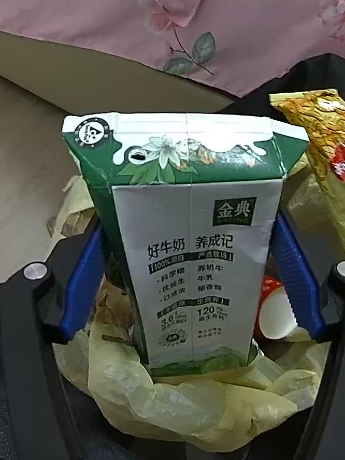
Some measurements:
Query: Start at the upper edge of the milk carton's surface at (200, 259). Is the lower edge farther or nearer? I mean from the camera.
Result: Farther.
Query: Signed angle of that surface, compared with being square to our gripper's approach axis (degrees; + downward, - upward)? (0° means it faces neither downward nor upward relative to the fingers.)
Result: 2
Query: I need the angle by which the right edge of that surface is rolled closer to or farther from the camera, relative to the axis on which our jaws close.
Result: Farther by 6°.
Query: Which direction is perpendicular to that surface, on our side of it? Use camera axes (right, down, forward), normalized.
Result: x=0.07, y=0.58, z=-0.81
